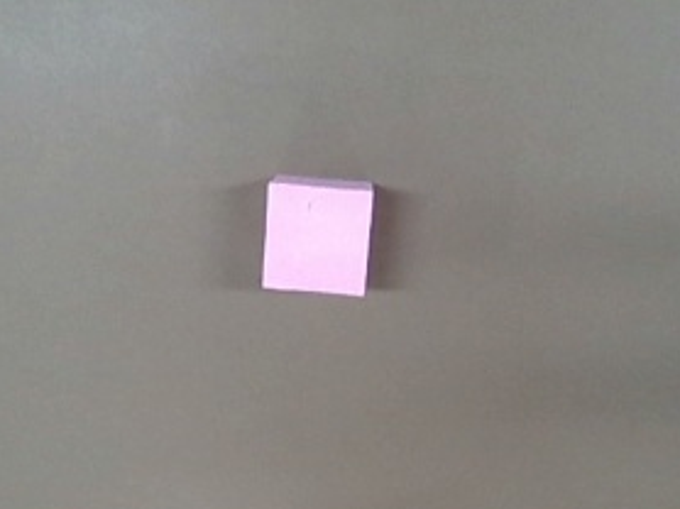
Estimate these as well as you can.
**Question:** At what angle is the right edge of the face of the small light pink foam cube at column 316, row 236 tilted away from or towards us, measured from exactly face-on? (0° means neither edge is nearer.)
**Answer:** 2 deg towards us

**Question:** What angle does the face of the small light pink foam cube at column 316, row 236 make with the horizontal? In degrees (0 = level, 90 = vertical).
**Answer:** 0 deg

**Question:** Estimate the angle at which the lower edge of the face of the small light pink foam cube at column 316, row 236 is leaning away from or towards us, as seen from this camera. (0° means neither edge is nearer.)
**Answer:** 7 deg away from us

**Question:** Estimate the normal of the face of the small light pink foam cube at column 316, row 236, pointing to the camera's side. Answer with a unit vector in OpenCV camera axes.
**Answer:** x=-0.02, y=0.15, z=-0.99

